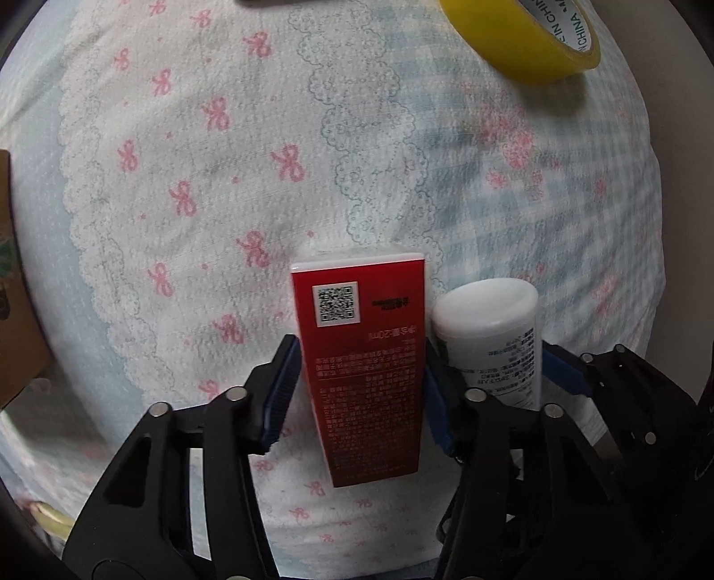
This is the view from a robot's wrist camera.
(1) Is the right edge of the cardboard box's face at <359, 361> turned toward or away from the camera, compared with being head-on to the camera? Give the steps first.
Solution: Normal (right, down, forward): (0.15, 0.25, -0.96)
Result: away from the camera
